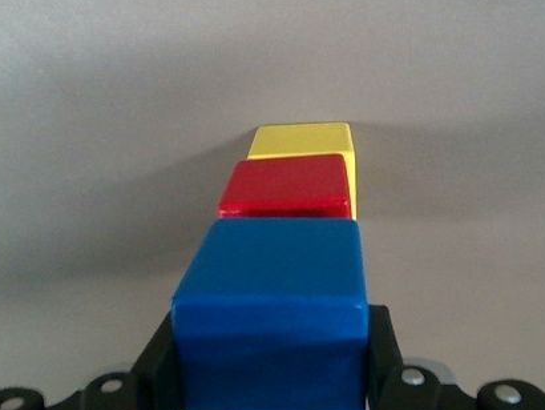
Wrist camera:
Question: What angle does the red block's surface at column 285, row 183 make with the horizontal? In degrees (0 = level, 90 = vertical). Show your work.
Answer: Normal (right, down, forward): (-0.09, -0.89, -0.44)
Up: (-0.09, 0.43, -0.90)
Result: 89 degrees

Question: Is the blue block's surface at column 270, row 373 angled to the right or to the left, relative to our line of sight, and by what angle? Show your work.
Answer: Normal (right, down, forward): (-0.12, 0.33, -0.94)
Result: to the left by 8 degrees

